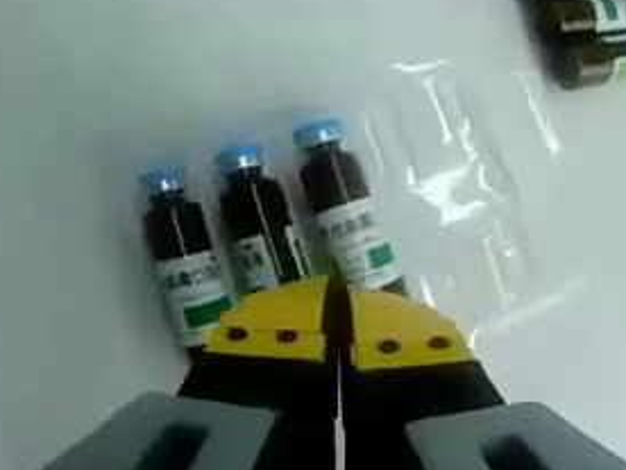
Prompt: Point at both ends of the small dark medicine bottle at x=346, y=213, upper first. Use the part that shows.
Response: x=310, y=122 and x=384, y=303

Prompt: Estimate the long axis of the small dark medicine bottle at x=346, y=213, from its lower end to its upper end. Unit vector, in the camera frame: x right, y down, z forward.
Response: (-0.35, -0.93, 0.01)

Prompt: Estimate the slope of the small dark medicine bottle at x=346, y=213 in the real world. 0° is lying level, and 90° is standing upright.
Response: 1 degree

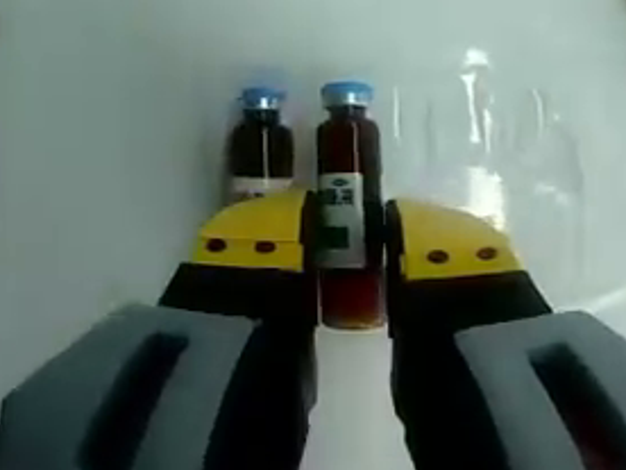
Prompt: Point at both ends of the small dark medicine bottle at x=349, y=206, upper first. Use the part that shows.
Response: x=346, y=82 and x=353, y=328

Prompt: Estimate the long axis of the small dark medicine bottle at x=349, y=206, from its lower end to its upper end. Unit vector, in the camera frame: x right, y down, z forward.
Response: (-0.01, -1.00, -0.04)

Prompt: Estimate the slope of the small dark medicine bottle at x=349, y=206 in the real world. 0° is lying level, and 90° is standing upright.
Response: 6 degrees

